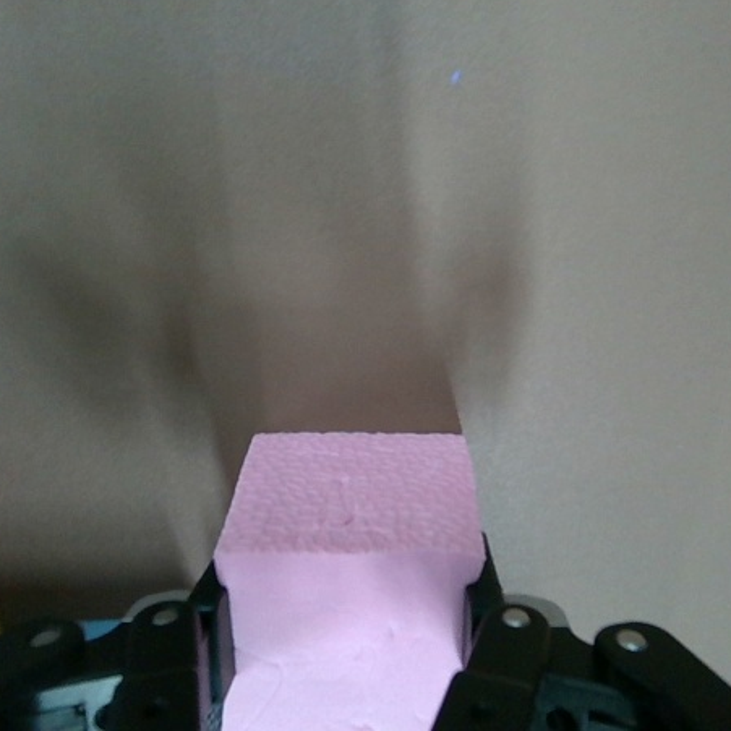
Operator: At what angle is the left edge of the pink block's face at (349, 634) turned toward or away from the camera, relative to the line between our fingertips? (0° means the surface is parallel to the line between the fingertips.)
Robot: Toward by 4 deg
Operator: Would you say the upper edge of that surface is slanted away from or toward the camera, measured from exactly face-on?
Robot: Toward
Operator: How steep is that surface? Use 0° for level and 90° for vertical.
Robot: 3 deg
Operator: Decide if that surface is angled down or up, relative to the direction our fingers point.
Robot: Down
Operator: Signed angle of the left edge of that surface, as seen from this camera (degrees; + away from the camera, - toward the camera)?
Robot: -1
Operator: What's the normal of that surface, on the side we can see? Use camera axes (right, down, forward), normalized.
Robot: [0.03, 0.38, -0.93]
